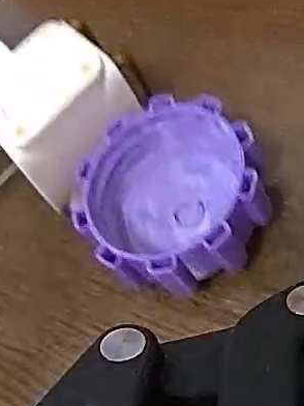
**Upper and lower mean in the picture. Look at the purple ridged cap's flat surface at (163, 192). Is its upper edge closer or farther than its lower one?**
Farther

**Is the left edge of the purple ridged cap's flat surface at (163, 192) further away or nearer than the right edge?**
Further away

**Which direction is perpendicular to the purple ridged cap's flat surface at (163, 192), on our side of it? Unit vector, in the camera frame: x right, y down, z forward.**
x=-0.43, y=-0.41, z=-0.80

